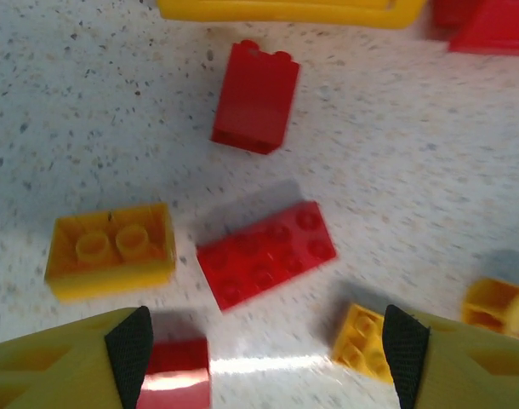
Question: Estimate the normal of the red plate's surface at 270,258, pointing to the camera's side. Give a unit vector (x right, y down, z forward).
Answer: x=0.22, y=0.07, z=-0.97

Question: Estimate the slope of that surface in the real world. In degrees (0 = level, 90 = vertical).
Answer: 4 degrees

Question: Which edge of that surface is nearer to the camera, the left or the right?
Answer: left

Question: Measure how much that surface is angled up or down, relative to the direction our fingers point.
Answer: 23 degrees up

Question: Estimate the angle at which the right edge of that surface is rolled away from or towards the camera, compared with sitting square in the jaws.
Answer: 15 degrees away

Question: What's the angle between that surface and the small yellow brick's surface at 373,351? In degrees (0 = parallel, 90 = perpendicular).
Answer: 12 degrees

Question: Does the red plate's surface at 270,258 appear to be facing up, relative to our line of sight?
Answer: no

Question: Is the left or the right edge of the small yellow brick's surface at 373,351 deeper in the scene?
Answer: right

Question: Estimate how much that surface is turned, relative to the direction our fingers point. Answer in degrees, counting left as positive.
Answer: -9

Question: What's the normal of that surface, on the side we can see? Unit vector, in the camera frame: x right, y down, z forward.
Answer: x=0.11, y=-0.10, z=-0.99

